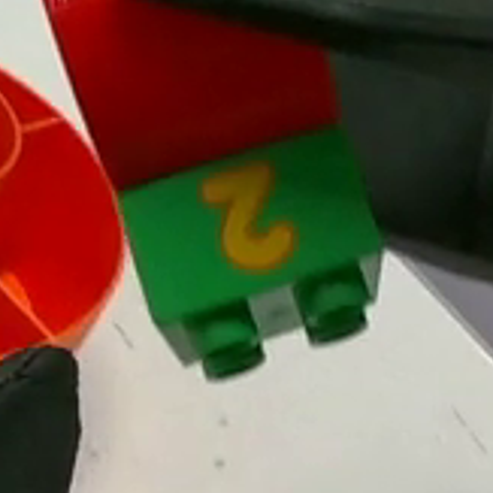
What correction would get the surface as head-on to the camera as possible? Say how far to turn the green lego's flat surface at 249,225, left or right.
Turn it 4° right

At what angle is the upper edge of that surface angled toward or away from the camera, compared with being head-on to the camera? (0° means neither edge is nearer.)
10° away from the camera

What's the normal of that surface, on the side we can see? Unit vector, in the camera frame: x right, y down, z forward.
(-0.07, -0.16, -0.98)

